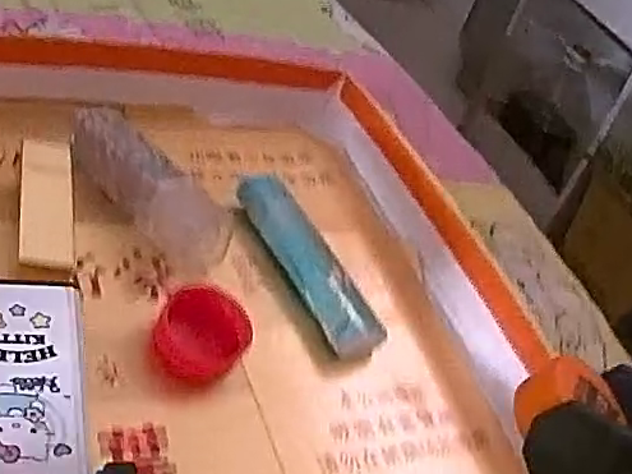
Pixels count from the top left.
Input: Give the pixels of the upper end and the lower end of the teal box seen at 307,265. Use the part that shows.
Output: 244,177 and 367,356
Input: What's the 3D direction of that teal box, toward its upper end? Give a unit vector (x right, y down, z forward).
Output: [-0.53, -0.71, 0.46]
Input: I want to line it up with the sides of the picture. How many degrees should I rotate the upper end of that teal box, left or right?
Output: turn it 35 degrees right
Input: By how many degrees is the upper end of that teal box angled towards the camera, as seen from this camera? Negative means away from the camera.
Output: -27
